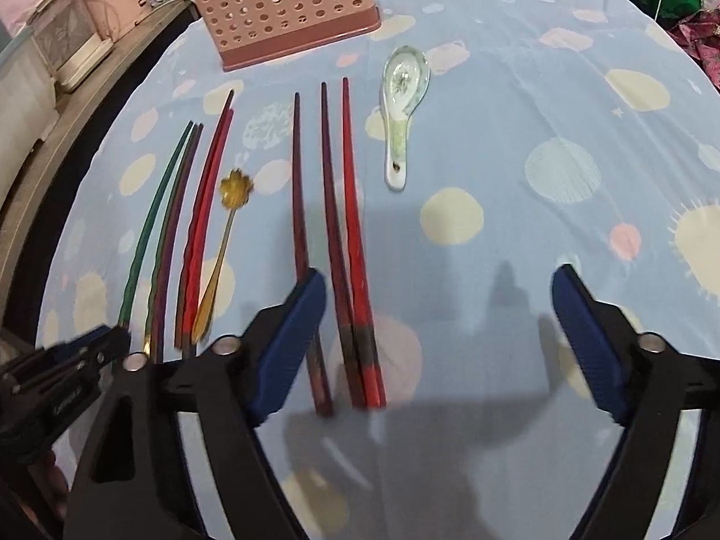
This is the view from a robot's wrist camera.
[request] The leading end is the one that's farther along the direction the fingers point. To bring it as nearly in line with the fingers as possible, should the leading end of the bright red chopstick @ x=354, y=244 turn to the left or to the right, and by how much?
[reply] Turn it right by 15°.
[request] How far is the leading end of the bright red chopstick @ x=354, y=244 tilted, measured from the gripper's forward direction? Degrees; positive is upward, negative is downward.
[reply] 36
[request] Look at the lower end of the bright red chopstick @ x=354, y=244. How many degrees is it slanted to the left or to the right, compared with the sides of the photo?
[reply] Right by 5°.
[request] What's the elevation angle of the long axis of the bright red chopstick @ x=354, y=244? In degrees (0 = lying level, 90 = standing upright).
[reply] 1°.
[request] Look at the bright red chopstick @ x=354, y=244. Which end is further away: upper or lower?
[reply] Upper.
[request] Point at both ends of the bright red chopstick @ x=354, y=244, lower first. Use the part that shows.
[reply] x=377, y=408 and x=346, y=77
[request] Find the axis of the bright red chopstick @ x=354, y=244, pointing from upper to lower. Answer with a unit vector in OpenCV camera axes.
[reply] [0.09, 0.89, -0.44]
